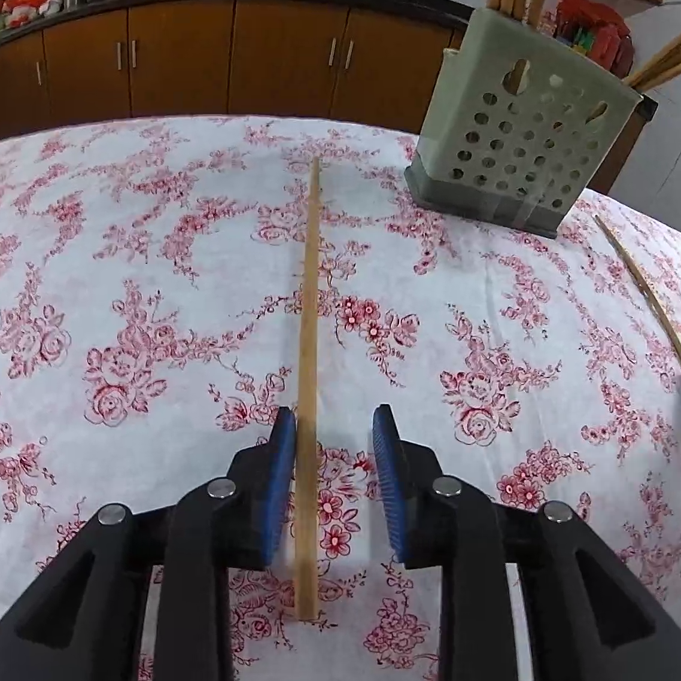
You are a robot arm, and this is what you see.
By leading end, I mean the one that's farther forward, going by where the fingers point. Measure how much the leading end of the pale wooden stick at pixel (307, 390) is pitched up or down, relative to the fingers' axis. Up by 36 degrees
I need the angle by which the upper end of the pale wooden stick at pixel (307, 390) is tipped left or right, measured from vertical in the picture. Right by 1 degree
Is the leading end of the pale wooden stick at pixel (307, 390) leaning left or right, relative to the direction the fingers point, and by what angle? Left by 1 degree
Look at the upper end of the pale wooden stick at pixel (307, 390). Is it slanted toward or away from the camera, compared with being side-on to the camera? Away from the camera
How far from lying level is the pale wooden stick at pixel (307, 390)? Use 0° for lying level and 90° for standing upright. 0 degrees
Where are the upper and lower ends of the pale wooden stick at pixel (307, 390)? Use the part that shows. (315, 157) and (306, 620)
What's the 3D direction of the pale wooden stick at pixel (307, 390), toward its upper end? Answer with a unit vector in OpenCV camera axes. (-0.03, -0.81, 0.58)
